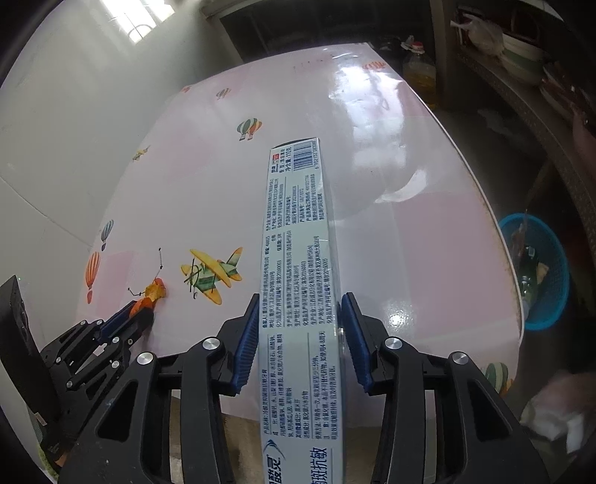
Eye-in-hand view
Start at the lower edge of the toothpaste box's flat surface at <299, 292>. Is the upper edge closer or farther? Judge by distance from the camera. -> Farther.
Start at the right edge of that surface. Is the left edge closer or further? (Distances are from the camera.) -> Further.
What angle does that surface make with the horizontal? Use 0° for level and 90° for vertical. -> 4 degrees.
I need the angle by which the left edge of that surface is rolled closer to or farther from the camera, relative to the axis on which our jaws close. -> 15 degrees farther from the camera.
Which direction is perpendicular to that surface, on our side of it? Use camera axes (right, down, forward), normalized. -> x=-0.27, y=-0.48, z=-0.83
